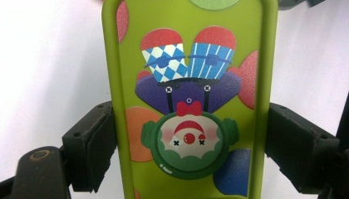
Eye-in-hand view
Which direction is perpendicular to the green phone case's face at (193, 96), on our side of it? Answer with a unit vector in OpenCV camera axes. (-0.04, 0.21, -0.98)
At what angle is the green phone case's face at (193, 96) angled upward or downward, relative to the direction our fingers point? 5° upward.
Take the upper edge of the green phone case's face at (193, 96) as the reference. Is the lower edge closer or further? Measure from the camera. Further.
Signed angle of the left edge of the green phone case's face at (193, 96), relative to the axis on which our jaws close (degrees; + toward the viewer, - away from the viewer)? -3
